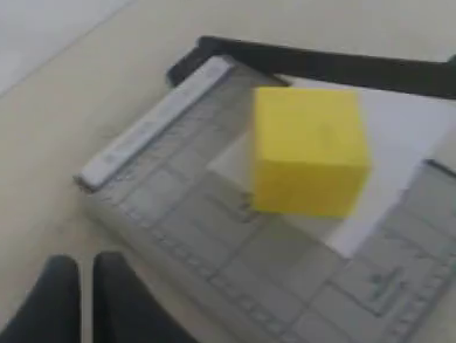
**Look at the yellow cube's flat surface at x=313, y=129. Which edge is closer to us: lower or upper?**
the lower edge

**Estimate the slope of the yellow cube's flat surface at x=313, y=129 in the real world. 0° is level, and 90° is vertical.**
2°

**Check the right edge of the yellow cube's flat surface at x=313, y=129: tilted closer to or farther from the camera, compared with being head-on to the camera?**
farther from the camera

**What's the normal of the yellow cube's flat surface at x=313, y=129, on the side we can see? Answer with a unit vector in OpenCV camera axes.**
(0.11, -0.56, -0.82)

